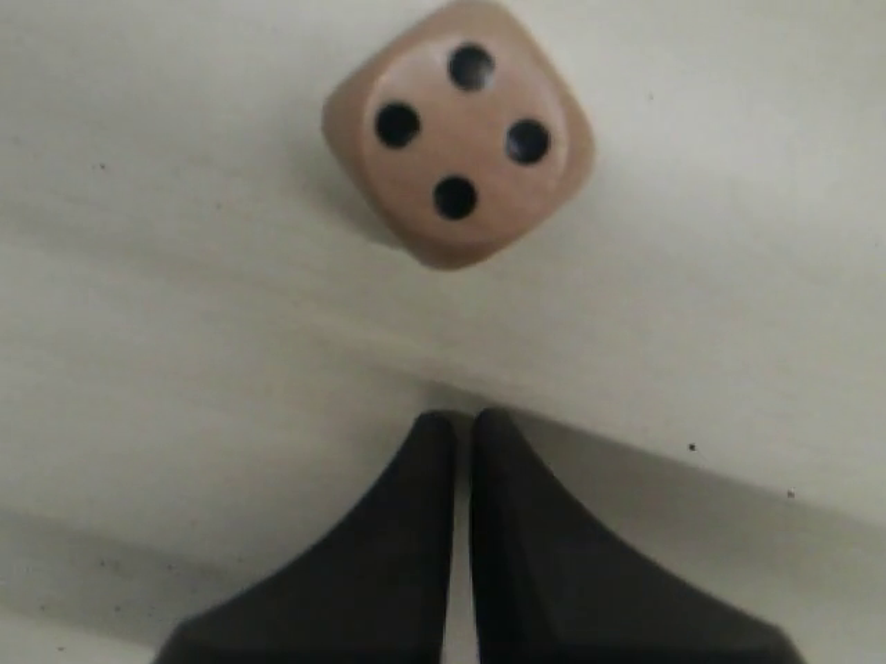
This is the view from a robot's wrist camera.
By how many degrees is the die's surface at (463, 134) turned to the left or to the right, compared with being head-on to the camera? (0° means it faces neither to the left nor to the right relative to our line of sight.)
right by 5°
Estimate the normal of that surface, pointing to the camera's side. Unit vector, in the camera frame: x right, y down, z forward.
(0.06, 0.24, -0.97)
